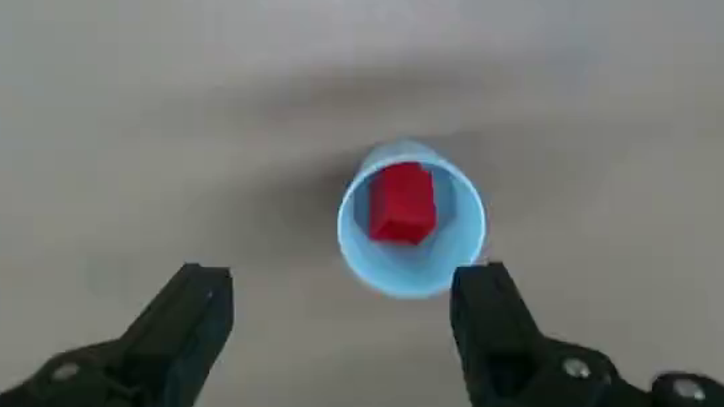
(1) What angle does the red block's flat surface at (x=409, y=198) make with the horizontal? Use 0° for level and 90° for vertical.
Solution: 40°
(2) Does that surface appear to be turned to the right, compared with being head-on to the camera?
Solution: Yep
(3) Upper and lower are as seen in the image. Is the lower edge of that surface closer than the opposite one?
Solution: Yep
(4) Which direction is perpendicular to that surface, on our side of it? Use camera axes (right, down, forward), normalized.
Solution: x=0.21, y=-0.32, z=-0.93
